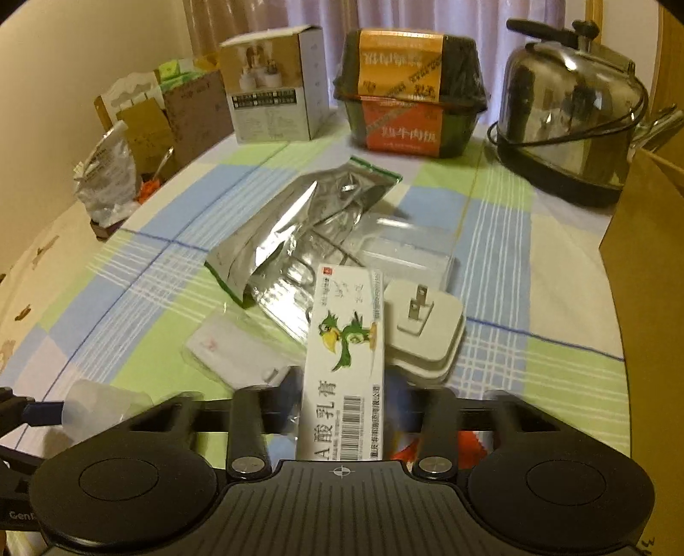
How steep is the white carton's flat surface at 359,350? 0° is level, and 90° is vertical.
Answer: 12°
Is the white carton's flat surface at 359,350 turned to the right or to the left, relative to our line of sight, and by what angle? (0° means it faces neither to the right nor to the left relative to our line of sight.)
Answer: 9° to the right
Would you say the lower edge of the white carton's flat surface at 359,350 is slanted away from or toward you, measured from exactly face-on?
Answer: toward me
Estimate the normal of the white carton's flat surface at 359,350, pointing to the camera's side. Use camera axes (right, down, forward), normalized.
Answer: [0.10, -0.61, -0.79]
